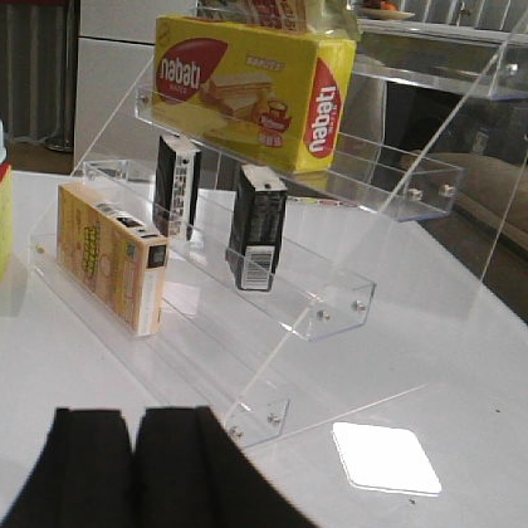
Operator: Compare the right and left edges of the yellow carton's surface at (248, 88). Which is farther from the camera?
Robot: Left
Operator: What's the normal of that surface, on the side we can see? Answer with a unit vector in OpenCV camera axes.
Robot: (-0.71, 0.15, -0.69)
